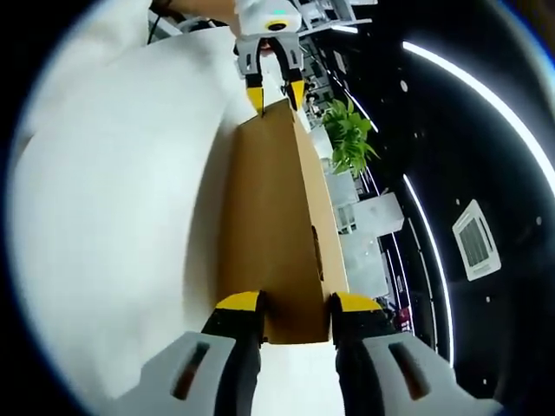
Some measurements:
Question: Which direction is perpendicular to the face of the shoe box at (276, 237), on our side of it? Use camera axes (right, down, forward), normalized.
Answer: x=-0.50, y=-0.45, z=-0.74

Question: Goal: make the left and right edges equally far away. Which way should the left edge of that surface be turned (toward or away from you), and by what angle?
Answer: turn it 32° toward me

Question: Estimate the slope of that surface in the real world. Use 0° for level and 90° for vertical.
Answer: 88°

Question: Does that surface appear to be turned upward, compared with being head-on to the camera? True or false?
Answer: true

